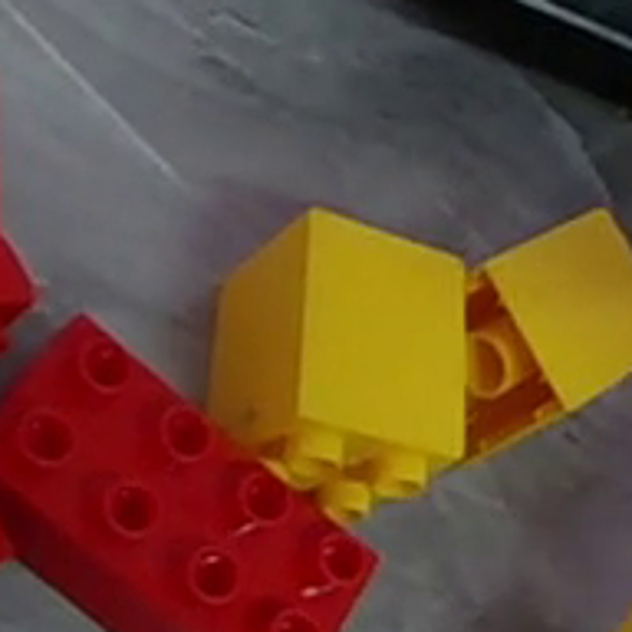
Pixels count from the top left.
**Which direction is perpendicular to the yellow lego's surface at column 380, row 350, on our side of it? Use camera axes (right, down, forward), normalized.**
[0.53, -0.37, -0.76]

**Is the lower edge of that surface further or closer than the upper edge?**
Closer

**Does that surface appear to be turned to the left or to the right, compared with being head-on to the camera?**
To the right

